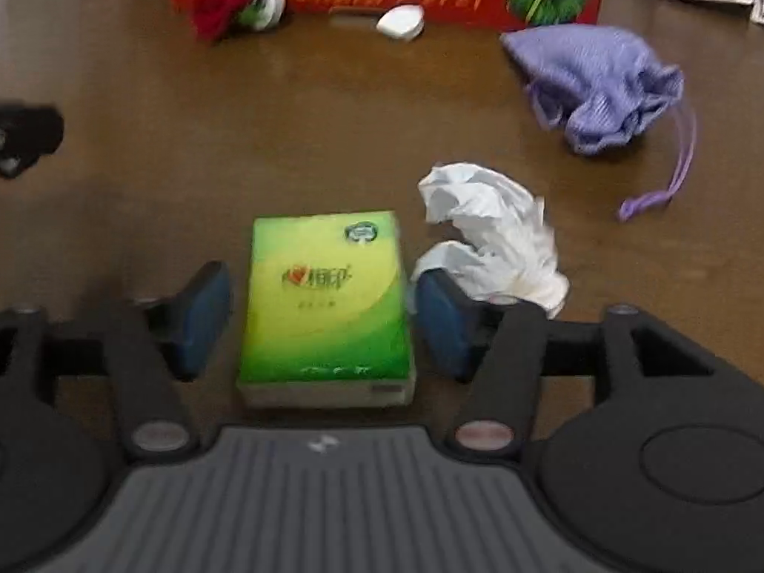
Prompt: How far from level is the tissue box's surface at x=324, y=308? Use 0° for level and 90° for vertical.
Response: 10 degrees

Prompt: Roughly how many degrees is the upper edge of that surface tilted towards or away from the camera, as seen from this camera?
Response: 28 degrees away

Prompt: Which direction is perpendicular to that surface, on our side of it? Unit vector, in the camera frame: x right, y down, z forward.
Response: x=0.00, y=-0.50, z=-0.87

